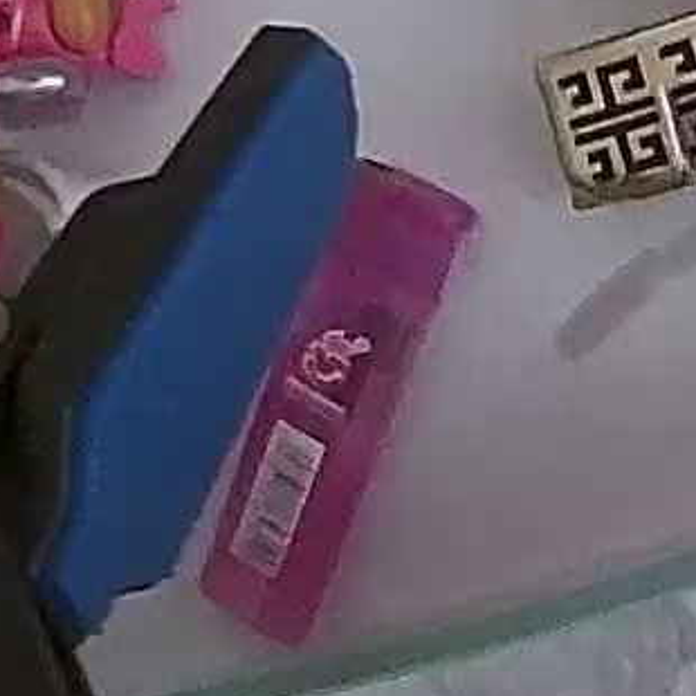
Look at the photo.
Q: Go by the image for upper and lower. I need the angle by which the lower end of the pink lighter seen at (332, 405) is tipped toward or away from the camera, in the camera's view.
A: Away from the camera by 25 degrees.
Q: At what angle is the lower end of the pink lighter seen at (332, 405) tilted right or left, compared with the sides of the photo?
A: Left by 23 degrees.
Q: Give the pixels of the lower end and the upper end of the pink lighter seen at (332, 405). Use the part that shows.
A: (239, 627) and (429, 181)
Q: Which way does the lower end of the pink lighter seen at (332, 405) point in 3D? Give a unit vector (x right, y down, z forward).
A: x=-0.38, y=0.85, z=0.37
